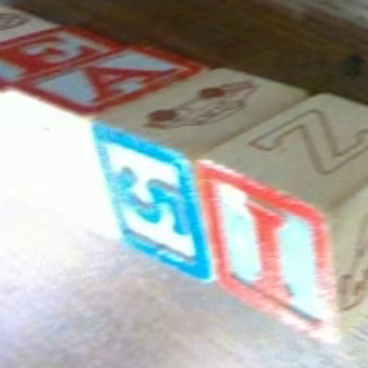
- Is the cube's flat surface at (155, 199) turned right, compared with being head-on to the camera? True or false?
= False
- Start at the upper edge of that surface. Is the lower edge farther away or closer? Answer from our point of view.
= Farther away
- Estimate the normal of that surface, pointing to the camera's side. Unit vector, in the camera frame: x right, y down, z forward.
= [-0.78, 0.43, -0.45]
